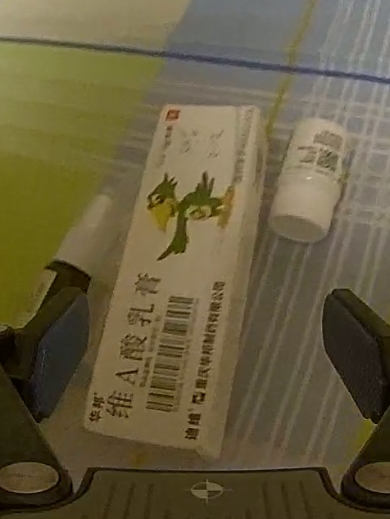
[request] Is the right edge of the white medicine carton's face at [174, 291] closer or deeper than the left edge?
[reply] Closer
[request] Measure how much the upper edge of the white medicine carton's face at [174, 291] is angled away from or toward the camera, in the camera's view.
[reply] Away from the camera by 22 degrees
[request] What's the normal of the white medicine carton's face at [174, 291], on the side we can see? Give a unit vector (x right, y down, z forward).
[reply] x=-0.20, y=-0.42, z=-0.89
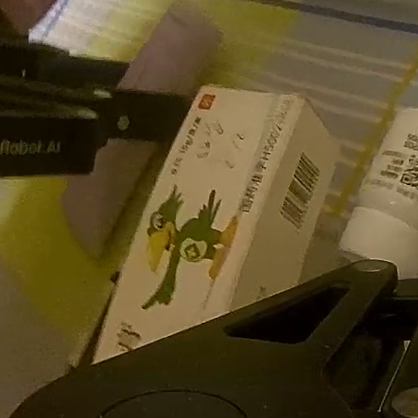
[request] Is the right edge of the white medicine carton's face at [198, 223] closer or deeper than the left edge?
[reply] Closer
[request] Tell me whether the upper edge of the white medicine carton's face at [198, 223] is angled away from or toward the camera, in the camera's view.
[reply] Away from the camera
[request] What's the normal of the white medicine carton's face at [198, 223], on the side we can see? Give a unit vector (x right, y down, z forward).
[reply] x=-0.56, y=-0.43, z=-0.71
